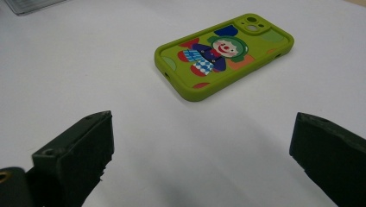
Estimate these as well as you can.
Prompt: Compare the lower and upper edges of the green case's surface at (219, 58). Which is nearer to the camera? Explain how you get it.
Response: Normal (right, down, forward): (0.02, -0.58, -0.81)
Result: the lower edge

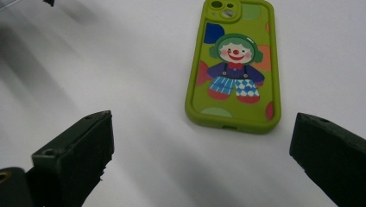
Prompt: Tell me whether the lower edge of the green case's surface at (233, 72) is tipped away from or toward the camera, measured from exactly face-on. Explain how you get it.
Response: Normal (right, down, forward): (-0.05, -0.45, -0.89)
Result: toward the camera

